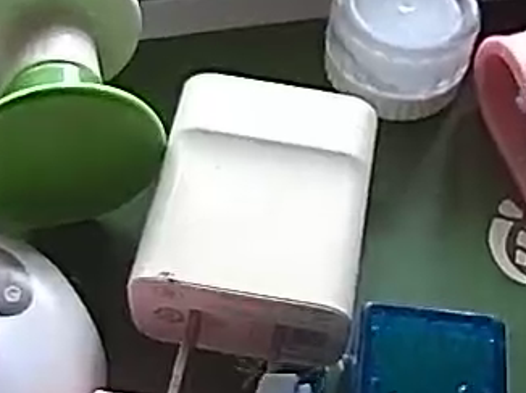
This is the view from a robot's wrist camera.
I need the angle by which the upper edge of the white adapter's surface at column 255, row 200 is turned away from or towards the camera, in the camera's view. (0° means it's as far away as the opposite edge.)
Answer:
away by 33°
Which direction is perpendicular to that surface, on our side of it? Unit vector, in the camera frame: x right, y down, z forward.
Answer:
(0.06, -0.55, -0.83)
